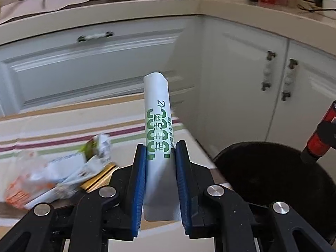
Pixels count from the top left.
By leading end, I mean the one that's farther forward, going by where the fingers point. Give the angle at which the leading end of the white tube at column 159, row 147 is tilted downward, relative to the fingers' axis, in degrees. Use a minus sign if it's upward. -40
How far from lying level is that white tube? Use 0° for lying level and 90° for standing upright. 28 deg
